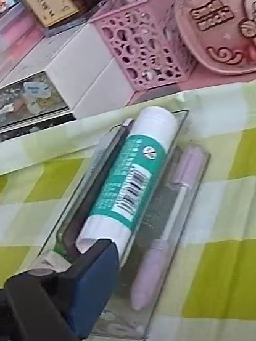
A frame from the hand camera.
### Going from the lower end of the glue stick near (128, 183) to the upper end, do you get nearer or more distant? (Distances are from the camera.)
More distant

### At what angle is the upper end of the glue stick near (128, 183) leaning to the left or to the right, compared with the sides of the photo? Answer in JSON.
{"direction": "right", "degrees": 26}

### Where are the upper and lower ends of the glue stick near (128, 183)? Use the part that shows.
(165, 109) and (93, 258)

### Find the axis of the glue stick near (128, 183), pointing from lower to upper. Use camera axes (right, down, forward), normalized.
[0.36, -0.72, 0.59]

